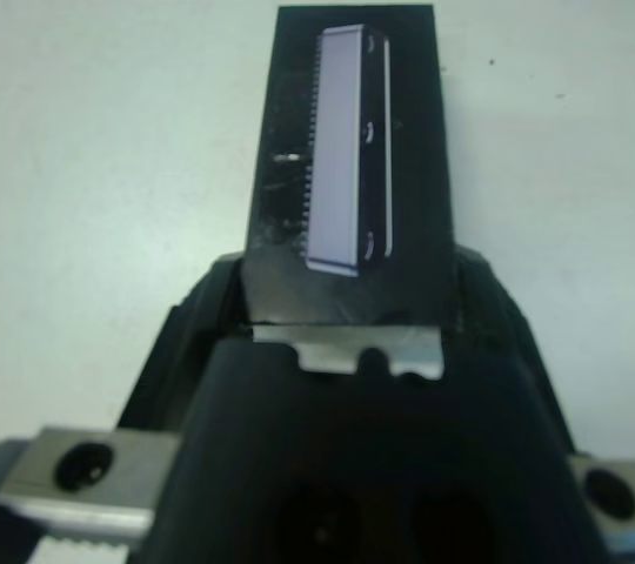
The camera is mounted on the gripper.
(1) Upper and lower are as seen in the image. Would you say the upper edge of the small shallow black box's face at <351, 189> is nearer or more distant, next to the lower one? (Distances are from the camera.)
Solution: more distant
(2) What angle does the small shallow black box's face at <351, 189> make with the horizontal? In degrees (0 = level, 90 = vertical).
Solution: 9°
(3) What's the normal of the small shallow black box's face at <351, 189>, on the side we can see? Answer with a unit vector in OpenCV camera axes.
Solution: [-0.15, -0.30, -0.94]
